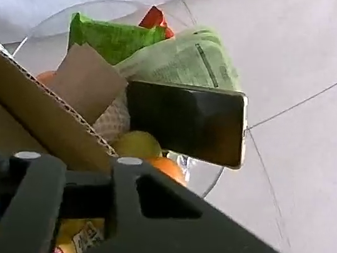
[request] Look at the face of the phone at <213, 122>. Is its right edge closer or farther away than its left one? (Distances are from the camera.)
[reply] closer
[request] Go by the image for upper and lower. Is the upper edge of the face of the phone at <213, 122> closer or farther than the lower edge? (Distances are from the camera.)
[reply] closer
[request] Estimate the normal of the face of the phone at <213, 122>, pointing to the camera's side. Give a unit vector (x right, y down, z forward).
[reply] [-0.55, 0.29, -0.78]
